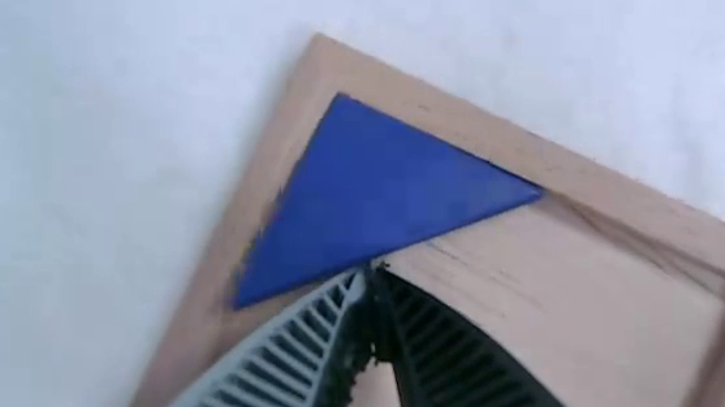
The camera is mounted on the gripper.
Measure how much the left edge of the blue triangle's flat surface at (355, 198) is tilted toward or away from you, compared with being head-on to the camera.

3° away.

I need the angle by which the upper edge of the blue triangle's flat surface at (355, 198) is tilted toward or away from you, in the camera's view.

5° away.

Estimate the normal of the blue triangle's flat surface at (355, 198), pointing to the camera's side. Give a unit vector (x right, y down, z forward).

x=-0.03, y=-0.09, z=-1.00

